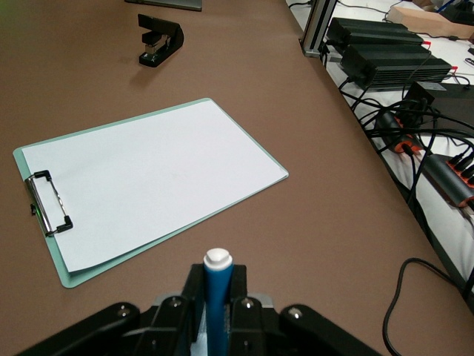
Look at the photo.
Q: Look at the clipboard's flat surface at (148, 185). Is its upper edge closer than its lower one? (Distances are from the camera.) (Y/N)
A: N
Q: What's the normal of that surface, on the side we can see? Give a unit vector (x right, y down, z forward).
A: [0.16, -0.68, -0.72]
